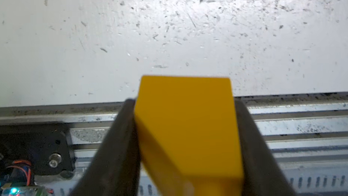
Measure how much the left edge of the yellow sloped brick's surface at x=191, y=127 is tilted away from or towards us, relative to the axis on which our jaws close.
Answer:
Away from us by 1 degree.
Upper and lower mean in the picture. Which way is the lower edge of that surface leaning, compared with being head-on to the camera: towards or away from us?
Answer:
Towards us.
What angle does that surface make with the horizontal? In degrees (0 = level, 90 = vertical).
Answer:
69 degrees.
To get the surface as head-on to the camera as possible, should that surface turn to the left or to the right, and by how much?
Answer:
0 degrees.
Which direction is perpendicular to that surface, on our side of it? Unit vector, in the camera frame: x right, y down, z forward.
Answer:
x=-0.04, y=-0.45, z=-0.89
